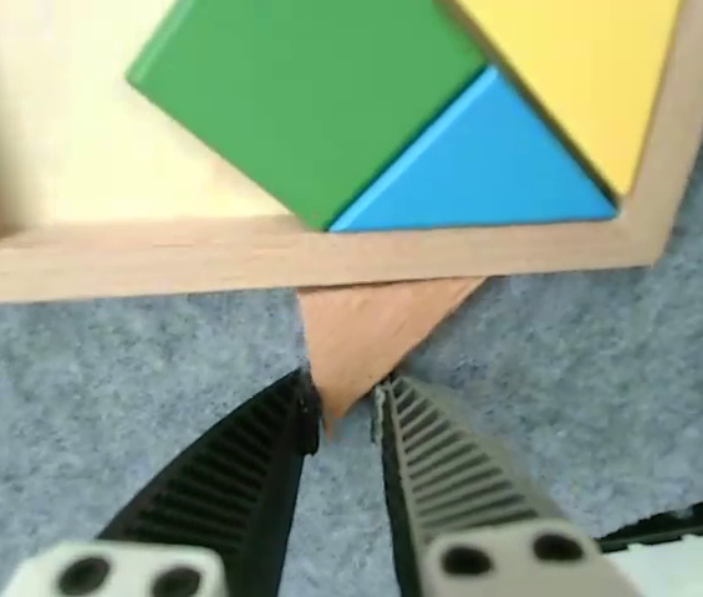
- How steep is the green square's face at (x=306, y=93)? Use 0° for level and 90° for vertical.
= 2 degrees
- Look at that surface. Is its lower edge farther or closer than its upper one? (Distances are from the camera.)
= farther
